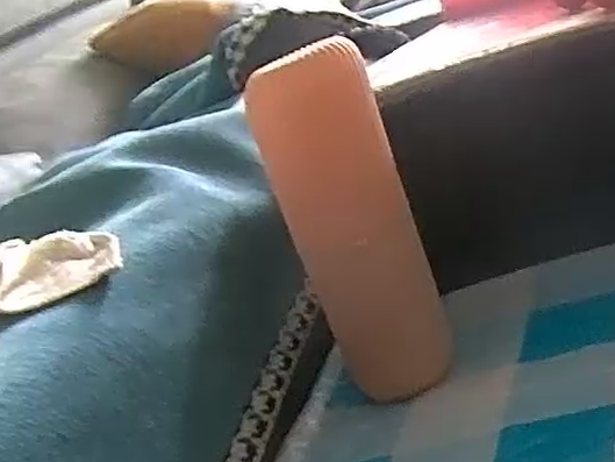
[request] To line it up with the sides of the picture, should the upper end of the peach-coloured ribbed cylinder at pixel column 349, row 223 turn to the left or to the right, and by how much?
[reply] Turn it 20 deg to the right
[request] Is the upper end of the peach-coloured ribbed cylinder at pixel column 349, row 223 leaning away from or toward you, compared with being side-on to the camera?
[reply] Toward me
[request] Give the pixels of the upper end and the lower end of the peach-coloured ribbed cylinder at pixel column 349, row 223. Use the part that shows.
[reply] column 293, row 52 and column 415, row 394
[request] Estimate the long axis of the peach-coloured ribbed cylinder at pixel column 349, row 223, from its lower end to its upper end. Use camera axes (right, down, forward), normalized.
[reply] (-0.39, -0.88, -0.26)
